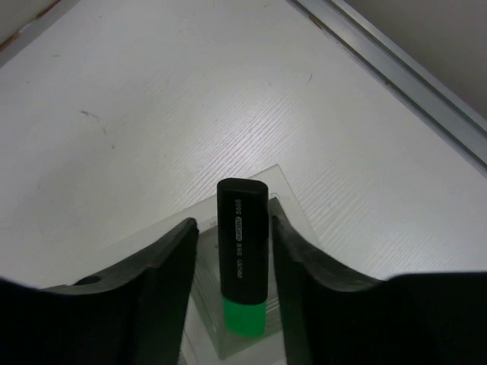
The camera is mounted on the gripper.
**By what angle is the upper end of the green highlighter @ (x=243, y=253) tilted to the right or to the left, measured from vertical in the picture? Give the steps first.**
Ends: upper (x=238, y=178); lower (x=248, y=337)
Result: 3 deg to the left

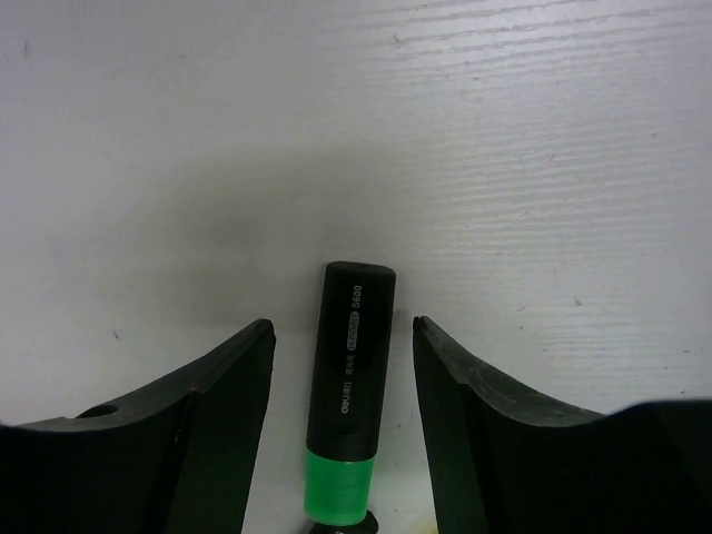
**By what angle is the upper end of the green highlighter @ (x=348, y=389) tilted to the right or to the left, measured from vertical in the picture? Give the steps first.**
Ends: upper (x=366, y=263); lower (x=328, y=533)
Result: 8 deg to the right

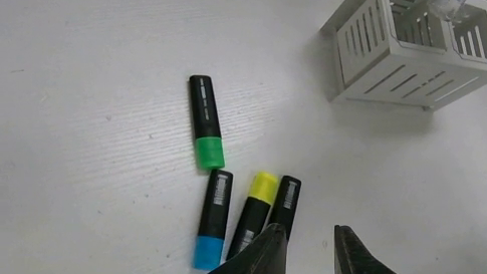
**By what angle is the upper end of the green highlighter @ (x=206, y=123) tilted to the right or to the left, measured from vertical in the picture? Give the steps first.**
Ends: upper (x=200, y=75); lower (x=211, y=169)
Result: 6 deg to the left

